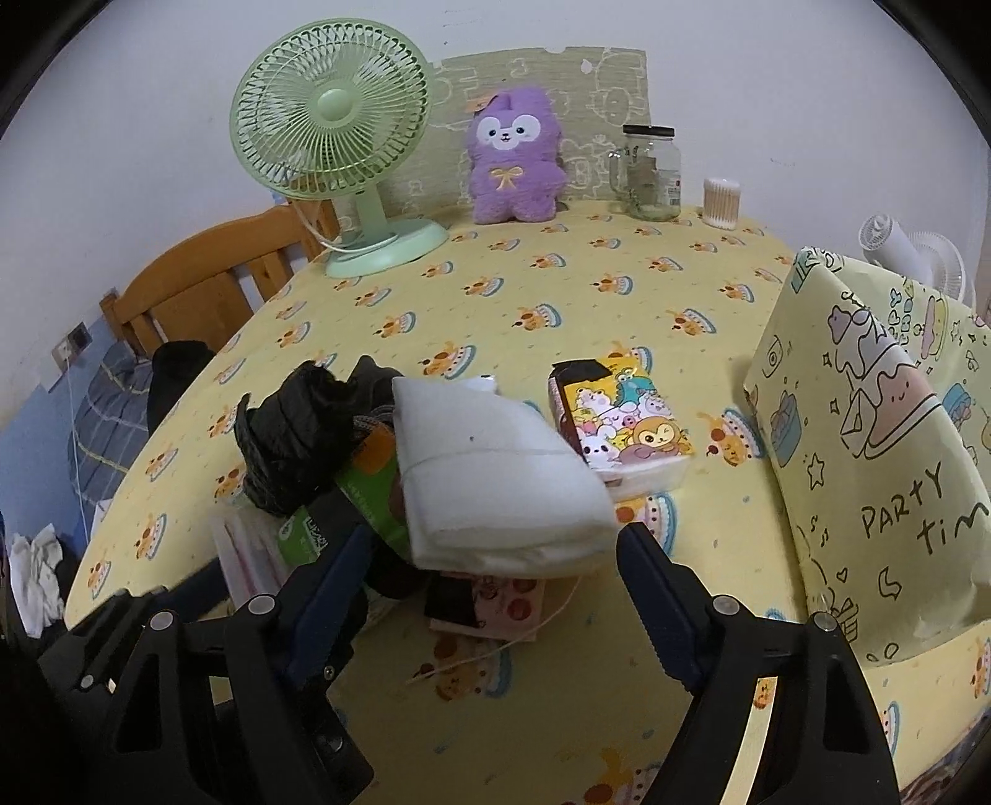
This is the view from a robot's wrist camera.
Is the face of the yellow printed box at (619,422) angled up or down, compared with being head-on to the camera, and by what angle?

Up by 42 deg.

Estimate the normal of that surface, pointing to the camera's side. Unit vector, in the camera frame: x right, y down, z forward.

x=-0.13, y=-0.71, z=-0.69

